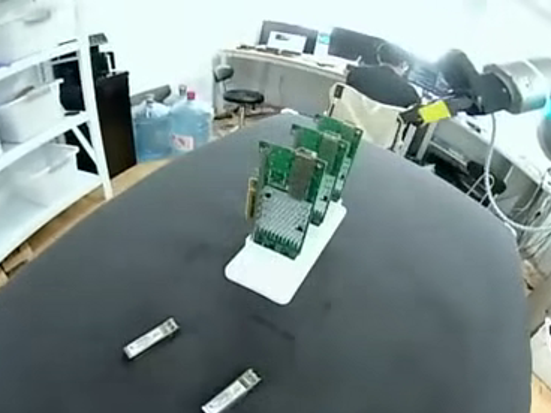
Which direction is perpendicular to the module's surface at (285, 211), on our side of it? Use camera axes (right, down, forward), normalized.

x=-0.38, y=0.45, z=-0.81

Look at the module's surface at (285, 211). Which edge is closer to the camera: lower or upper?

The upper edge.

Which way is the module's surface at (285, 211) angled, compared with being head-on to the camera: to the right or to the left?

To the left.

